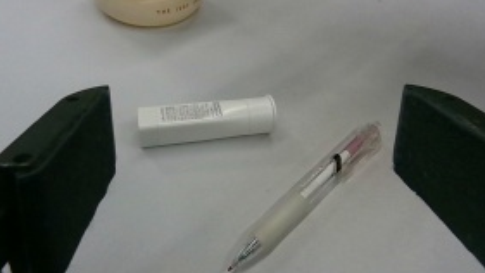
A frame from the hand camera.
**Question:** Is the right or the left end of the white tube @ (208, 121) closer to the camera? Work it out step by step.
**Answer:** Ends: right (276, 113); left (138, 130)
Axis, left to right (right, down, forward): [0.96, -0.13, 0.23]
Result: left

